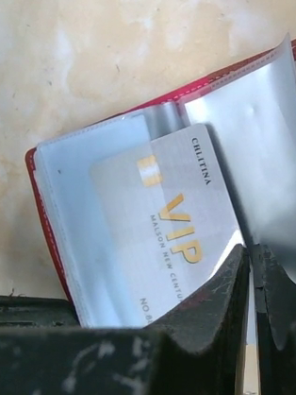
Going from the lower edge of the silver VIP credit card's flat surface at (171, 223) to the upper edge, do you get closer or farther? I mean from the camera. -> closer
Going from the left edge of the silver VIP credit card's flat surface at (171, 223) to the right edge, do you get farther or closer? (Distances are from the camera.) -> closer
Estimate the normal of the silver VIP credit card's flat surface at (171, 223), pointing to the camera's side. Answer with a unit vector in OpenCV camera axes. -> x=-0.52, y=0.13, z=-0.84
